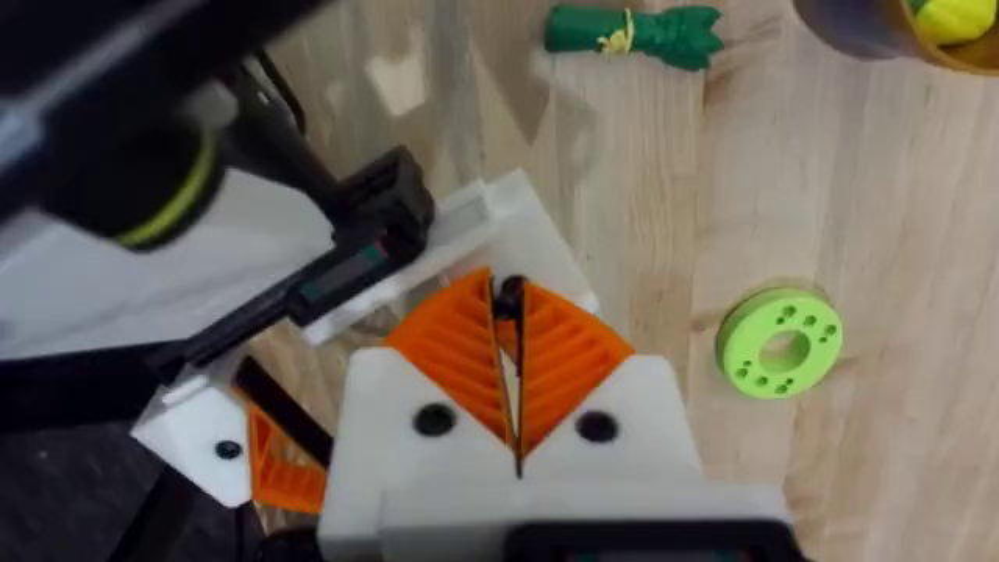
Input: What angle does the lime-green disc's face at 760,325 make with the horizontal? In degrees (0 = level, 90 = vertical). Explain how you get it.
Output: Normal (right, down, forward): (0.05, 0.43, -0.90)
Up: (0.06, 0.44, -0.89)
Result: 1 degree
